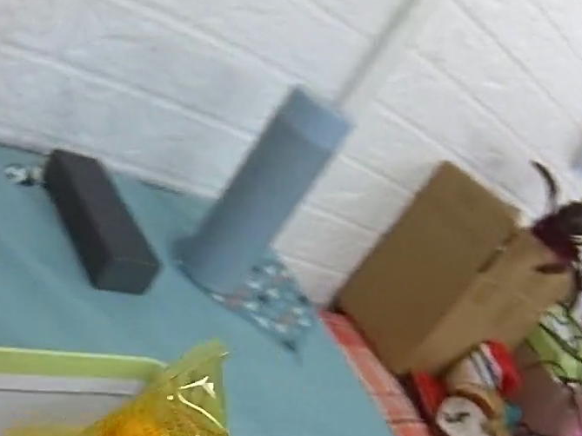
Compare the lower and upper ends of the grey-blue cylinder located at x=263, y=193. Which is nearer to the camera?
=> the upper end
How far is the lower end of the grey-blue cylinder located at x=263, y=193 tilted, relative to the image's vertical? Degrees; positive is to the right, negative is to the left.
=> -32
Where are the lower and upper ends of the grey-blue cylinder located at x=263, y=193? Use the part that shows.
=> x=203, y=287 and x=322, y=100
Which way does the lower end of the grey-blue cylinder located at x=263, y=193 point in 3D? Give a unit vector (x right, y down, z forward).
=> [-0.53, 0.79, 0.30]
